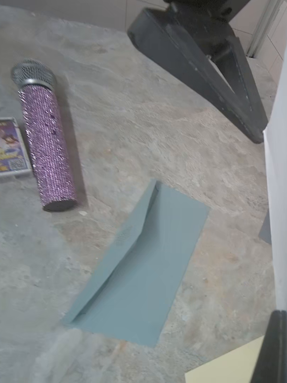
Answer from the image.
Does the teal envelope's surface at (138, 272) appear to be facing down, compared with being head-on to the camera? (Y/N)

N

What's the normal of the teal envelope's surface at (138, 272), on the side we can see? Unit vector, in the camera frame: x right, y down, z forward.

x=0.09, y=-0.49, z=-0.86

